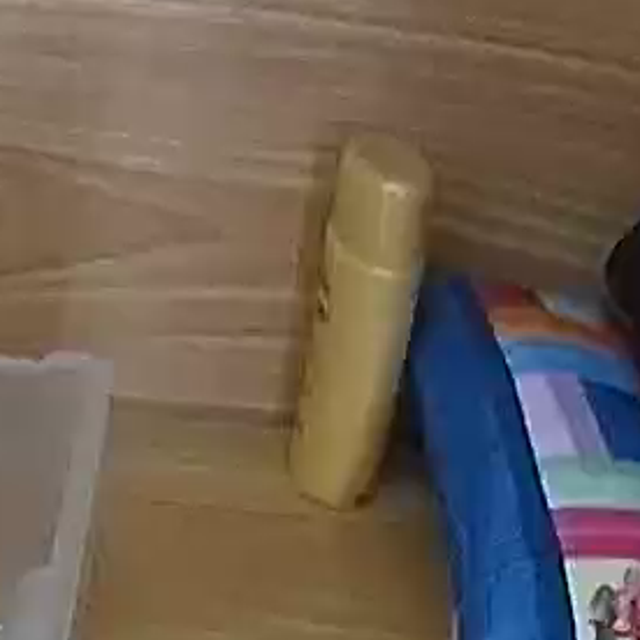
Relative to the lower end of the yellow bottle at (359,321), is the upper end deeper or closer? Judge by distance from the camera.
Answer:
closer
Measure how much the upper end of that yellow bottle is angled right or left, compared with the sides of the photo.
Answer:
right by 9°
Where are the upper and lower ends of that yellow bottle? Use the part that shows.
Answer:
(386,137) and (326,505)
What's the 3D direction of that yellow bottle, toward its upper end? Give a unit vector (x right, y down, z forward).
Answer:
(0.15, -0.89, -0.42)
